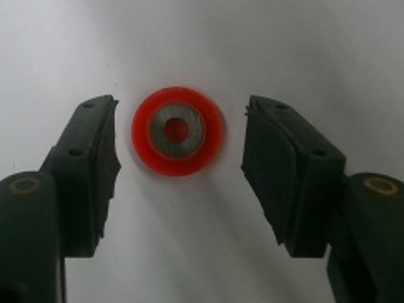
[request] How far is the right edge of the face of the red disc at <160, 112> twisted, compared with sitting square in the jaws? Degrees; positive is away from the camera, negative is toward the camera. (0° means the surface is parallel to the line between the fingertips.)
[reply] -6
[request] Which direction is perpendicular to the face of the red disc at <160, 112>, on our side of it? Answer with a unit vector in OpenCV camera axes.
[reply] [0.04, -0.01, -1.00]
